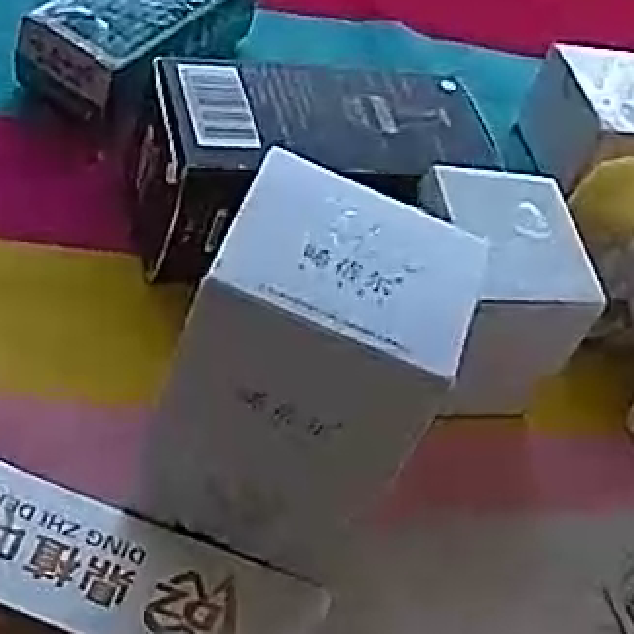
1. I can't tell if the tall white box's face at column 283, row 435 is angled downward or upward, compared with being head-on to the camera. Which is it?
down
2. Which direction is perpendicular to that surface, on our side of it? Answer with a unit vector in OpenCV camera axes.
(-0.27, 0.65, -0.71)
